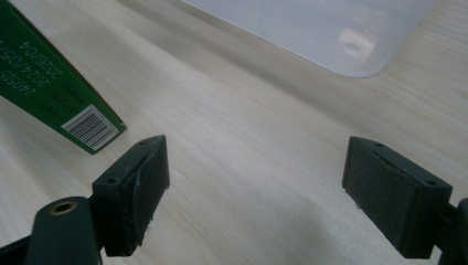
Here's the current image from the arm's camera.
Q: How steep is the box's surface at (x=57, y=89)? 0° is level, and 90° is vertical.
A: 87 degrees
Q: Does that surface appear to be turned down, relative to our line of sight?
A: yes
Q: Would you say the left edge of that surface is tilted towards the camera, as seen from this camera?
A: yes
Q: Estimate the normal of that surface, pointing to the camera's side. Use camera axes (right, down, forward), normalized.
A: [0.71, 0.58, -0.40]
